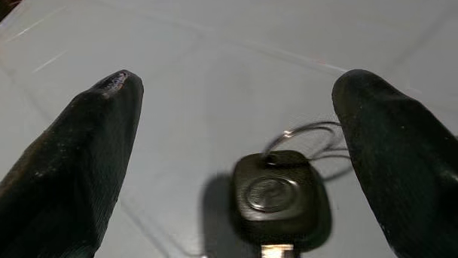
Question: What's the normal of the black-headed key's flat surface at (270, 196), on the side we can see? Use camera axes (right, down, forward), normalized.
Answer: (-0.25, -0.60, -0.76)

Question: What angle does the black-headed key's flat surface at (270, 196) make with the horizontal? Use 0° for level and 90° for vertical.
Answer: 2 degrees

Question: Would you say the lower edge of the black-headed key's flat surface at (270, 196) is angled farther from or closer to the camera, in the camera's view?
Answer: closer to the camera

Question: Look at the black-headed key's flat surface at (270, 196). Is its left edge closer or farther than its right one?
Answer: farther

